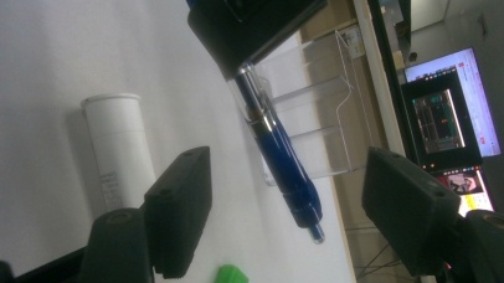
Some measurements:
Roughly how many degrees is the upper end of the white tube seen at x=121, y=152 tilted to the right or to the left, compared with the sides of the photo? Left by 10 deg.
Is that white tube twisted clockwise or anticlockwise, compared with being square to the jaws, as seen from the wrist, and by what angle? Anticlockwise by 9 deg.
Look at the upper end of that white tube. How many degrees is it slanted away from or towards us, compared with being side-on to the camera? 0 deg.
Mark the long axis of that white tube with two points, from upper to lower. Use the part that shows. x=110, y=94 and x=131, y=208
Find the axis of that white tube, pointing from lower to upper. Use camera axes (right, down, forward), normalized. (-0.15, -0.99, -0.03)
